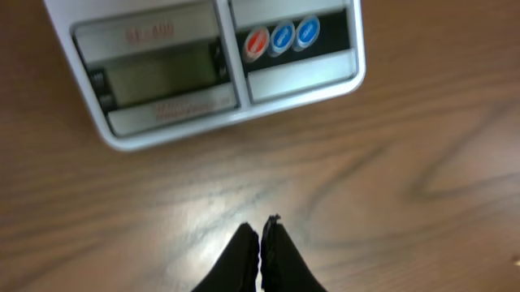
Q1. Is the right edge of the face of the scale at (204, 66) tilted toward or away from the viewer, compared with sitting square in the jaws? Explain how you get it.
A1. Normal (right, down, forward): [0.24, 0.27, -0.93]
Line between the fingertips: [1.00, 0.01, -0.01]
Result: Away from the viewer.

